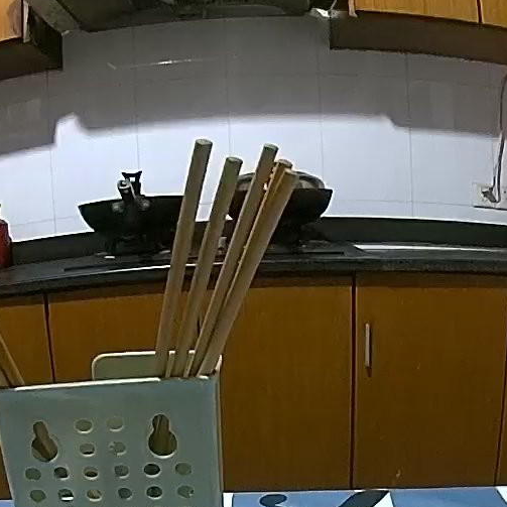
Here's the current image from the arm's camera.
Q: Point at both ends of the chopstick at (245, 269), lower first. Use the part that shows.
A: (202, 376) and (291, 164)
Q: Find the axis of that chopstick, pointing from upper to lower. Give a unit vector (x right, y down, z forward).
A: (-0.35, 0.86, 0.37)
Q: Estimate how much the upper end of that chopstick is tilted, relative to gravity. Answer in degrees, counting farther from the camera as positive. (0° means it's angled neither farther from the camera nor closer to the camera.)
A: -22
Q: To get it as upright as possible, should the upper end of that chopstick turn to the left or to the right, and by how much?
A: turn it 23 degrees to the left
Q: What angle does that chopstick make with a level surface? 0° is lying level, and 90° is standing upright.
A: 60 degrees
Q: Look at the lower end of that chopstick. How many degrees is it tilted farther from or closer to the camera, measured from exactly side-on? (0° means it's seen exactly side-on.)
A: 24 degrees farther from the camera
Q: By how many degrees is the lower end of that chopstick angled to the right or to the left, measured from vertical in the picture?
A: 23 degrees to the left
